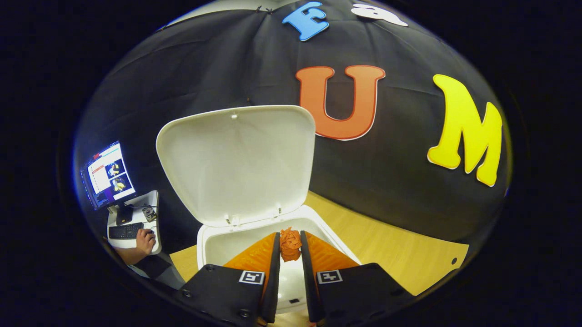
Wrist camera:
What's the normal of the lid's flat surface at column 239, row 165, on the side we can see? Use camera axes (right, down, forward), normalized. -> (0.40, 0.44, -0.81)
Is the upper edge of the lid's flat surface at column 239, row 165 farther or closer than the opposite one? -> closer
